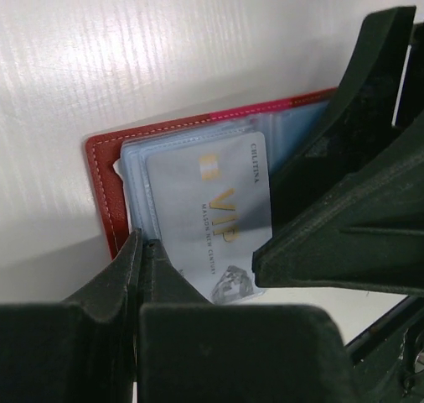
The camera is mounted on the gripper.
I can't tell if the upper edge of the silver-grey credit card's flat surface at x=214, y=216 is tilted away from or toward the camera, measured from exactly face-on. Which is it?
Toward
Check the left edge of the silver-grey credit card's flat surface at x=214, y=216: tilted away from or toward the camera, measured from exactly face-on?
Toward
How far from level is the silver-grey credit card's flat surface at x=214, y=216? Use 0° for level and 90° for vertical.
15 deg
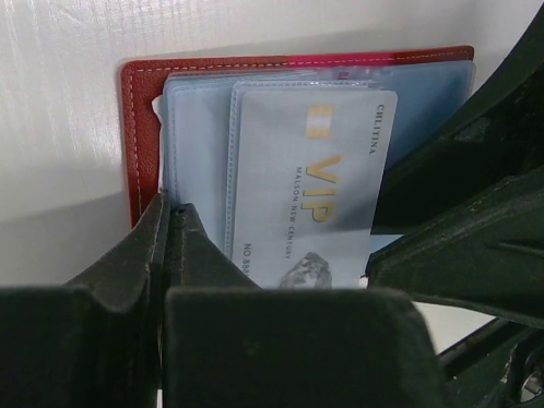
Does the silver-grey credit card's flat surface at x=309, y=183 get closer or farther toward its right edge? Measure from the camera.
Farther
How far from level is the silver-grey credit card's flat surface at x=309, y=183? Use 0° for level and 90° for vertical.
20 deg
